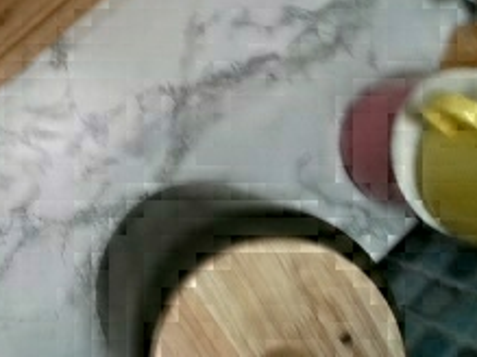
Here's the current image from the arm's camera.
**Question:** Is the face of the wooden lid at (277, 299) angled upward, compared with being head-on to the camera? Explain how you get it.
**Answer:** Normal (right, down, forward): (0.36, 0.09, -0.93)
Result: No.

